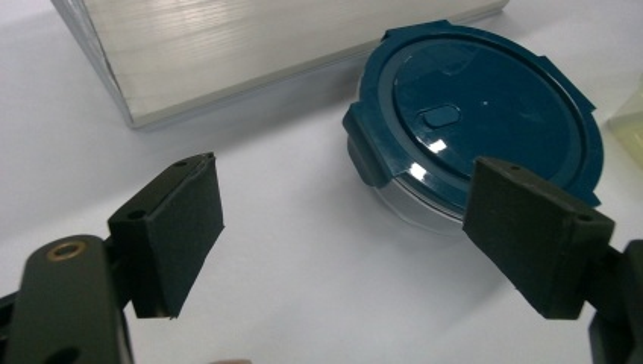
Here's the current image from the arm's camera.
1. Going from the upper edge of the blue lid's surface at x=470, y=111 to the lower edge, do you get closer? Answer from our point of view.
Yes
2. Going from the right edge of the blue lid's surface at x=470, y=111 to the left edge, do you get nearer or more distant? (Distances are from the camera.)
Nearer
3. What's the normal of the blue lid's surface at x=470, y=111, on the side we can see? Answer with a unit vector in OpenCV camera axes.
x=0.13, y=-0.46, z=-0.88
